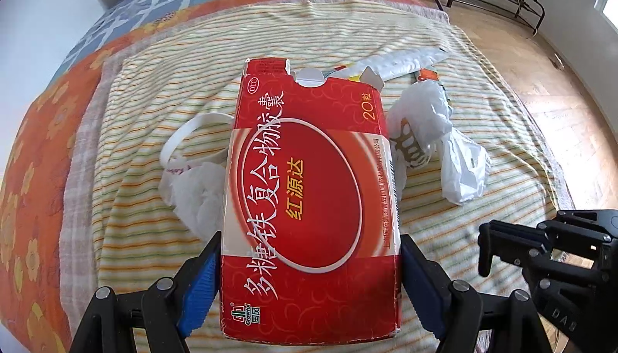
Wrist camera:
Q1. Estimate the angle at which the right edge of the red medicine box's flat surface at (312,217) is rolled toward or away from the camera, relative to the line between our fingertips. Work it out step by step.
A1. Normal (right, down, forward): x=0.06, y=-0.34, z=-0.94
Line between the fingertips: x=1.00, y=0.01, z=0.01
Result: Away from the camera by 3 degrees

